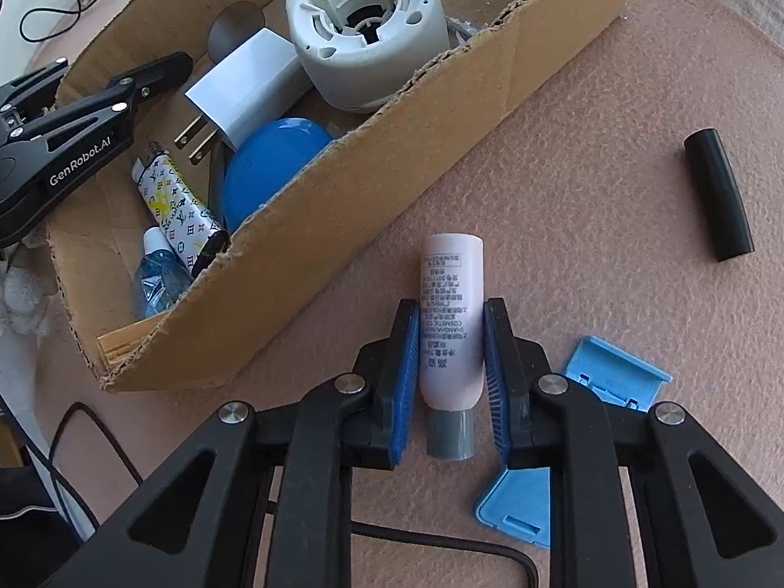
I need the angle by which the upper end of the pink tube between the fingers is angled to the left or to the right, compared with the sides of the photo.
to the right by 1°

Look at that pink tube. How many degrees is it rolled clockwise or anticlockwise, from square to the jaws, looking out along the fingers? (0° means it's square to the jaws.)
clockwise by 1°

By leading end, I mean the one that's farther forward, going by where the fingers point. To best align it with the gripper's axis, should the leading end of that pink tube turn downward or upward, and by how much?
turn it downward by 62°

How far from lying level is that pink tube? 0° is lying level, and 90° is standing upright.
4°

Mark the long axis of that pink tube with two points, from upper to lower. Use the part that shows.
(454, 232) and (449, 460)

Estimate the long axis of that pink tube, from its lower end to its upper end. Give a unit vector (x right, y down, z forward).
[0.04, -1.00, 0.01]

